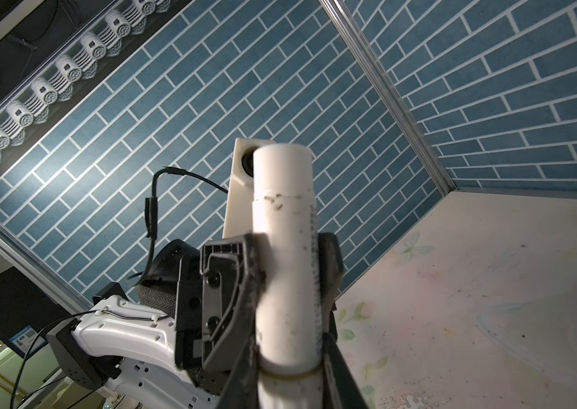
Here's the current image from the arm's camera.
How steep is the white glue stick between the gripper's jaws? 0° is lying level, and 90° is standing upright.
48 degrees
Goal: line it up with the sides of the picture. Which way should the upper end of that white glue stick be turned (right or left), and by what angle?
turn it 2 degrees right
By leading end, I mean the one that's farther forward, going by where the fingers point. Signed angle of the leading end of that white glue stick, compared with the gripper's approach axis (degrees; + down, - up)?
-58
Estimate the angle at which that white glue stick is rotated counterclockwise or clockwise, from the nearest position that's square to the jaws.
2 degrees counterclockwise
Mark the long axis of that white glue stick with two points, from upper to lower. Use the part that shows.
(286, 143) and (294, 408)
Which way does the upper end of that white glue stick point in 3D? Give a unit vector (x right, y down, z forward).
x=-0.03, y=-0.99, z=0.13
